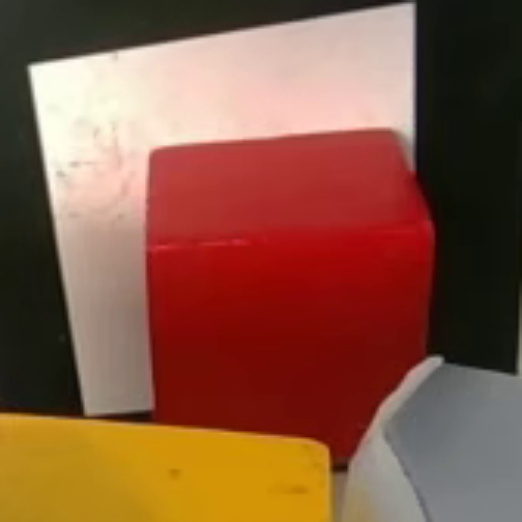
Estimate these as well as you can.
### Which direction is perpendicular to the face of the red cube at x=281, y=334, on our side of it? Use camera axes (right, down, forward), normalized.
(0.07, 0.42, -0.90)

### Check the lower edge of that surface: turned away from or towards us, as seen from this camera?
Away

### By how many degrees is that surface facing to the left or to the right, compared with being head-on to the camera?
Right by 5 degrees

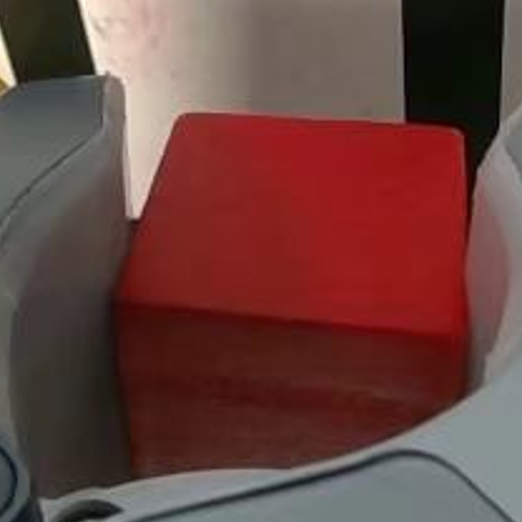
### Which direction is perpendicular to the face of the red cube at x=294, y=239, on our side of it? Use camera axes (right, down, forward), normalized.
(-0.02, -0.72, -0.70)

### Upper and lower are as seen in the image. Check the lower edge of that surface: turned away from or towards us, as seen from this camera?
Towards

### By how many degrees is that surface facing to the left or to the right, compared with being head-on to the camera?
0 degrees

